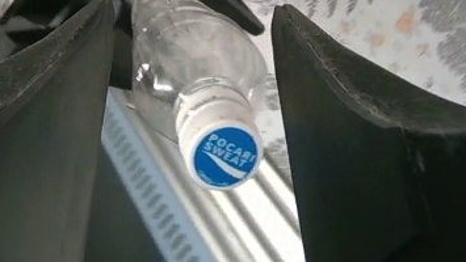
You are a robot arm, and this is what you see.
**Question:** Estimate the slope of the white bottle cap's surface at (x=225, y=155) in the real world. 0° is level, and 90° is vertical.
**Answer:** 55 degrees

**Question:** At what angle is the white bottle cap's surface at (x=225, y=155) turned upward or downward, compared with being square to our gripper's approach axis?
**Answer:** 43 degrees up

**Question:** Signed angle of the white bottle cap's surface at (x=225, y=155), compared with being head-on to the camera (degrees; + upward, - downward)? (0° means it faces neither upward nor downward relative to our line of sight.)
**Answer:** -29

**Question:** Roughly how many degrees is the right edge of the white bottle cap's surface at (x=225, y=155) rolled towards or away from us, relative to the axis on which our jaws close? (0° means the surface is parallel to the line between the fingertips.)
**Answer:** 9 degrees away

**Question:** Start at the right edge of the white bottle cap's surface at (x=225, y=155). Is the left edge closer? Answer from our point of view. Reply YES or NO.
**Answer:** YES

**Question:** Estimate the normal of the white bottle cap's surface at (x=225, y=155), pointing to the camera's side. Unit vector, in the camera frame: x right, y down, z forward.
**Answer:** (0.21, 0.44, -0.87)

